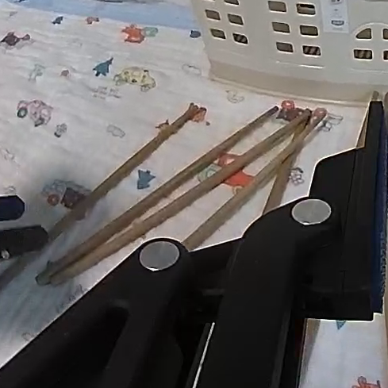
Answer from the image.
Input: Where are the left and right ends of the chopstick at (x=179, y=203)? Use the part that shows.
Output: (x=49, y=283) and (x=311, y=116)
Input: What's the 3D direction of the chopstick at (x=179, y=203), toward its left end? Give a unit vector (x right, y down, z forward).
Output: x=-0.83, y=0.55, z=-0.08
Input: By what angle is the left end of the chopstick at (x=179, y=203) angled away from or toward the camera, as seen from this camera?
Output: Toward by 3°
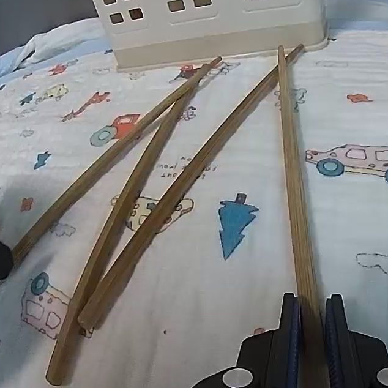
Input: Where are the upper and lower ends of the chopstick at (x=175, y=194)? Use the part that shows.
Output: (x=278, y=69) and (x=84, y=328)
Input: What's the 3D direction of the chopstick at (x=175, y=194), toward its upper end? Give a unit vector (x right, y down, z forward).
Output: x=0.52, y=-0.70, z=0.48
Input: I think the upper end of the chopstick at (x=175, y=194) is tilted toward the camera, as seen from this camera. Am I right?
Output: No
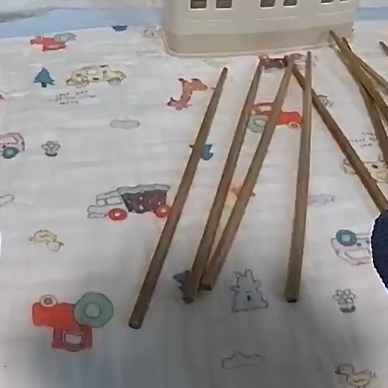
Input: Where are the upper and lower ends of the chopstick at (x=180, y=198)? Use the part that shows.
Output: (x=225, y=67) and (x=132, y=328)
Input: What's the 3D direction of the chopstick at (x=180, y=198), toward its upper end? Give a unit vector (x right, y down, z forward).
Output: x=0.25, y=-0.75, z=0.61
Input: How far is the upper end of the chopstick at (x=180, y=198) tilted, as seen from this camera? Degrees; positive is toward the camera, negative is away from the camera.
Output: -40
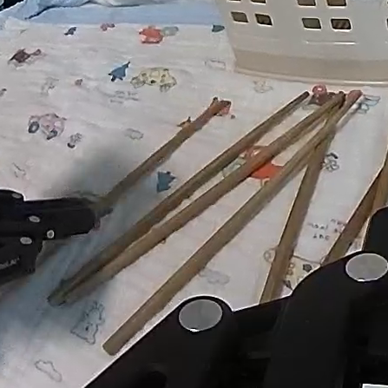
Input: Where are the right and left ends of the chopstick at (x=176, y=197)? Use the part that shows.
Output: (x=308, y=92) and (x=49, y=302)
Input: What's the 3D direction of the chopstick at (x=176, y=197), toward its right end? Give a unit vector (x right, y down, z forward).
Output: x=0.77, y=-0.62, z=0.12
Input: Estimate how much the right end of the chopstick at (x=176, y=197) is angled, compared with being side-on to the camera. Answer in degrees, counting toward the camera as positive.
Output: -6
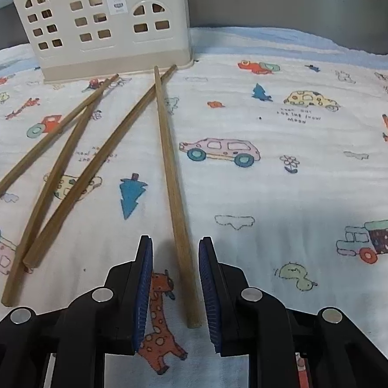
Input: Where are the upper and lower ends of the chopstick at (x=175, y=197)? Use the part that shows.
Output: (x=155, y=67) and (x=195, y=327)
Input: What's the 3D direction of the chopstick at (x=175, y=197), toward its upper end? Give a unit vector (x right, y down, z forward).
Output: x=-0.17, y=-0.80, z=0.58
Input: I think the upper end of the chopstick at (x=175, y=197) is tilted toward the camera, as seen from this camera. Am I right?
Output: No
